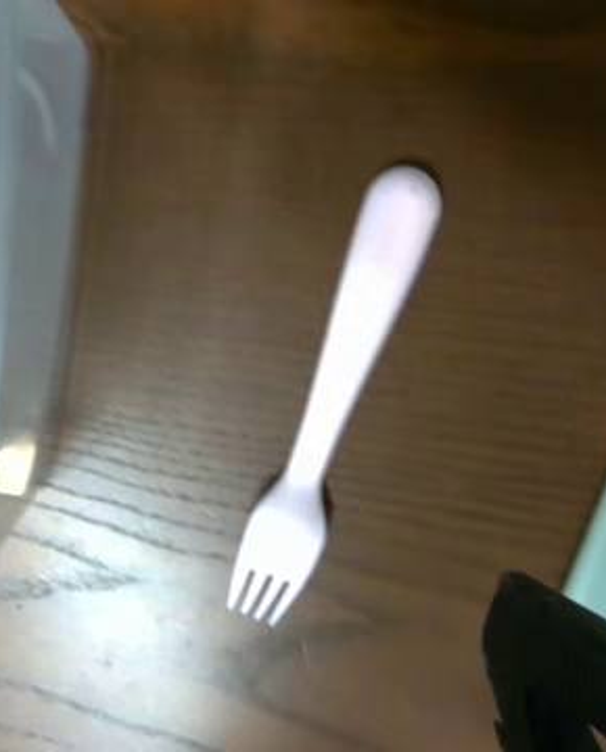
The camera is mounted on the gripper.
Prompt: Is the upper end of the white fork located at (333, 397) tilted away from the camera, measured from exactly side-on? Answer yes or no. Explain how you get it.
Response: Ends: upper (414, 167); lower (254, 618)
Axis, lower to upper (right, down, forward): (0.31, -0.93, -0.18)
Result: no

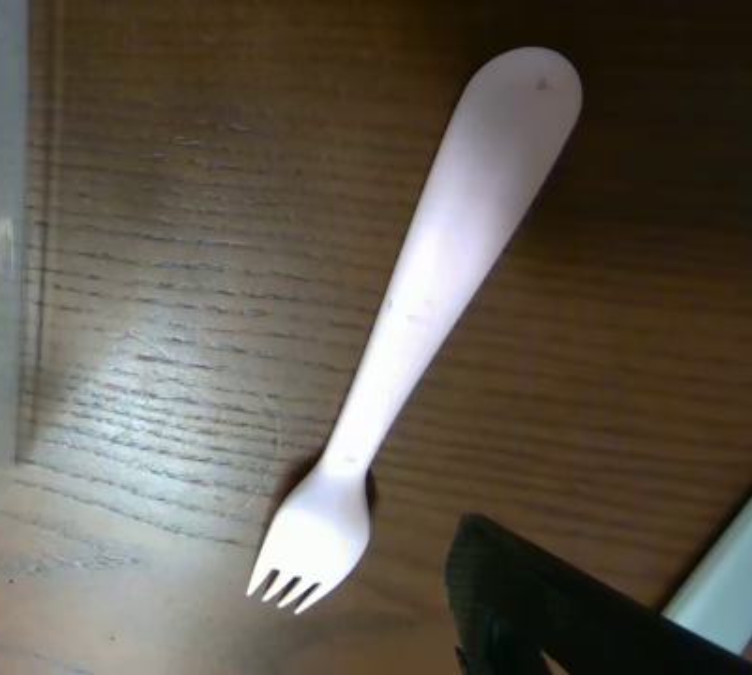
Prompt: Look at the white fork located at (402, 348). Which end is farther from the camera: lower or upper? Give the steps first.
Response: Ends: upper (542, 48); lower (278, 611)
Axis, lower to upper (right, down, forward): (0.36, -0.87, -0.33)
Result: the lower end

